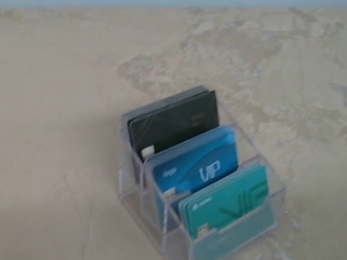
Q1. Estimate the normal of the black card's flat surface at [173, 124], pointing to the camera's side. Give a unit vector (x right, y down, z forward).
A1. [0.64, 0.10, -0.76]

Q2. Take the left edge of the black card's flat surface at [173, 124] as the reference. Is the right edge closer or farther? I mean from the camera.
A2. Farther

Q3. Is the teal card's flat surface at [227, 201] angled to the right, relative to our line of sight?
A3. Yep

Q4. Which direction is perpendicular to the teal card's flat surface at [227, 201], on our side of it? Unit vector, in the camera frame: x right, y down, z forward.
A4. [0.64, 0.05, -0.77]

